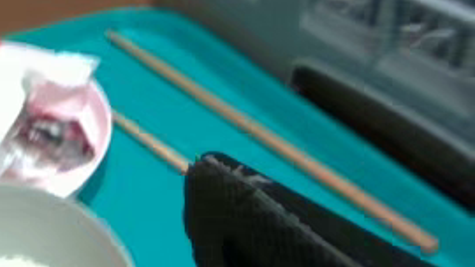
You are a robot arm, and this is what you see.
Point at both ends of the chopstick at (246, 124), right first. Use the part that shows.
(437, 248) and (107, 32)
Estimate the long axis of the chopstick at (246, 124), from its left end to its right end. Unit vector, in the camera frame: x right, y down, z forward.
(0.71, 0.51, -0.49)
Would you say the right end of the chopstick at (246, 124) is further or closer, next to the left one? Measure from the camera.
Closer
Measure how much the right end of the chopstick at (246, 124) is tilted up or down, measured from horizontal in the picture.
33° down
